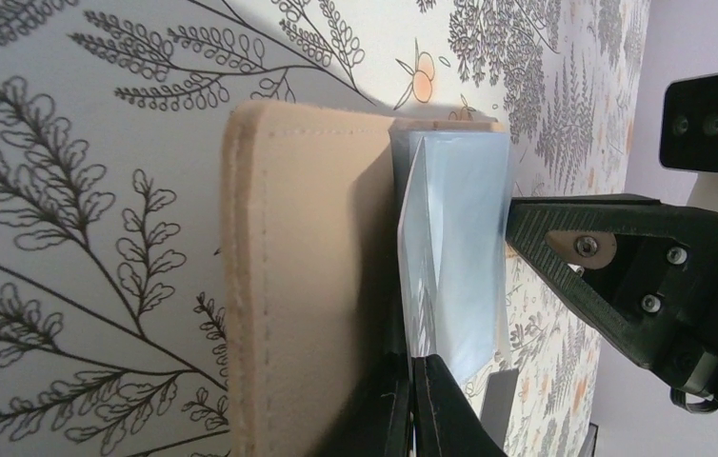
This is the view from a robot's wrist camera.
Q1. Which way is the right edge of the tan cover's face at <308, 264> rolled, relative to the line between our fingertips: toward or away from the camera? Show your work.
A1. Normal (right, down, forward): [0.82, 0.05, -0.57]
Line between the fingertips: [0.99, -0.01, -0.13]
Result: away from the camera

